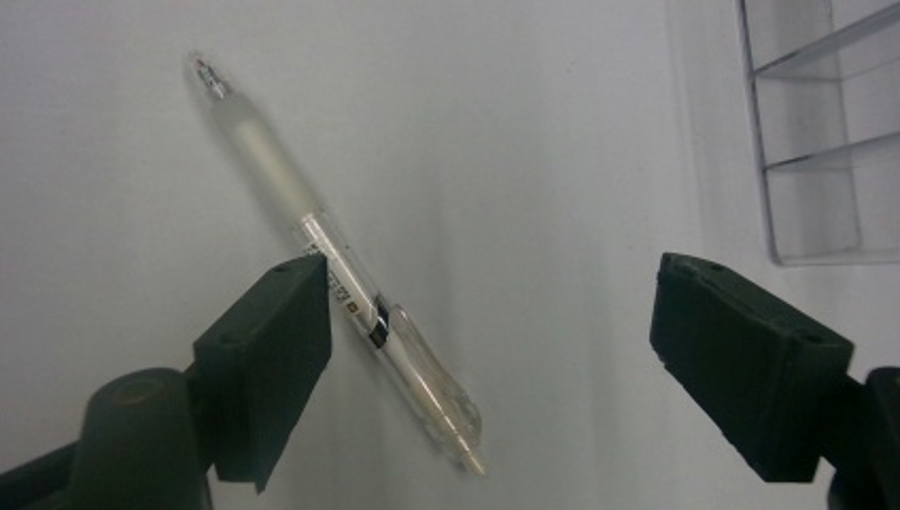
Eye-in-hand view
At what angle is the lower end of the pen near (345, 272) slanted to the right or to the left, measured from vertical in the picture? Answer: right by 36°
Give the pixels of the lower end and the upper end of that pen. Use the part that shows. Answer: (488, 469) and (188, 53)
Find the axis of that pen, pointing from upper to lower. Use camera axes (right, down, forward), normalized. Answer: [0.56, 0.82, 0.11]
